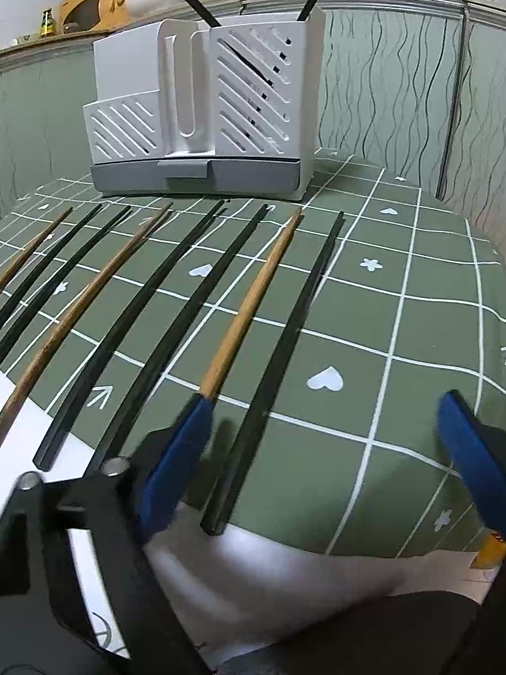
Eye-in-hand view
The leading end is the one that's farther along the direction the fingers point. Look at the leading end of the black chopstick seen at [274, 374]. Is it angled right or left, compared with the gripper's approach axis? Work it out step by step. Ends: upper [342, 213]; lower [210, 534]
Axis, lower to upper (right, down, forward): [0.36, -0.69, 0.63]
Fingers: [0.19, -0.33, 0.92]
Result: right
